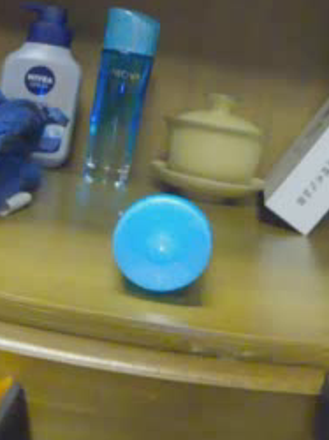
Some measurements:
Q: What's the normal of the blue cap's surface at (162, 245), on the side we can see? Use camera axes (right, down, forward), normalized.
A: [-0.03, -0.08, -1.00]
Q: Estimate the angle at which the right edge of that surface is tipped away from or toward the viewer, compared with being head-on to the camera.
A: Toward by 2°.
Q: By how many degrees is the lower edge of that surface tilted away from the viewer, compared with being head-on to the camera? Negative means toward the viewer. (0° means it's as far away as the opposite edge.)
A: -2
